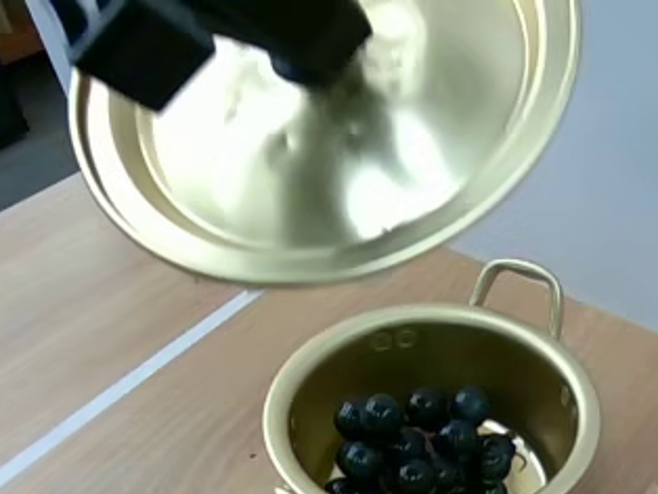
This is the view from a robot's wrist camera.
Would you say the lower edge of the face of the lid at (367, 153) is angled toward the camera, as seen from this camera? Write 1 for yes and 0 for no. 1
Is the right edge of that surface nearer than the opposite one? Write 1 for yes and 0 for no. 1
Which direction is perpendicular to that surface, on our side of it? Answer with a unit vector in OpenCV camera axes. x=-0.23, y=-0.45, z=-0.86
